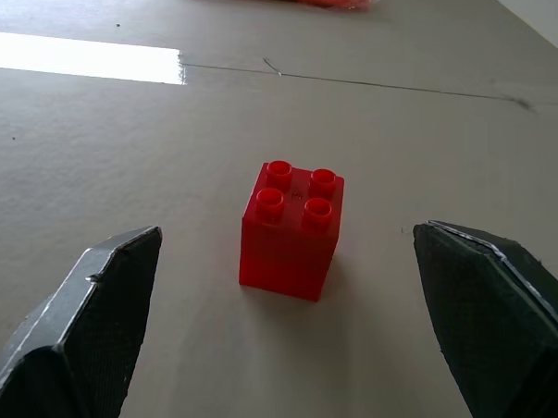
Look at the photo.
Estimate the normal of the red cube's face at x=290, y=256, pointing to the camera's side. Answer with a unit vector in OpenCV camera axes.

[-0.15, 0.58, -0.80]

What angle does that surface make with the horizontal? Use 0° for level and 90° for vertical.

81 degrees

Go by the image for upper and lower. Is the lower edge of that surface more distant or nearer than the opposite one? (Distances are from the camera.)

more distant

